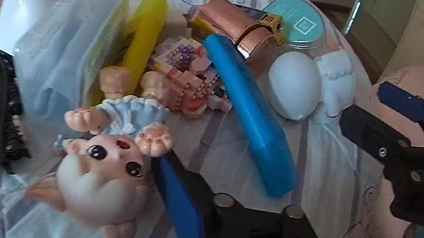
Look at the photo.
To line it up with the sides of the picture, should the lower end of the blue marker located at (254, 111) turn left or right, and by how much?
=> Turn it 24° left
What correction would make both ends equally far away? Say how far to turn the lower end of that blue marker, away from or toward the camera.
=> Turn it 14° away from the camera
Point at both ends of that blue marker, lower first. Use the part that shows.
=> (285, 193) and (212, 32)
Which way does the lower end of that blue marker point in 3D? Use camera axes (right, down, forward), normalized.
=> [0.39, 0.88, -0.27]
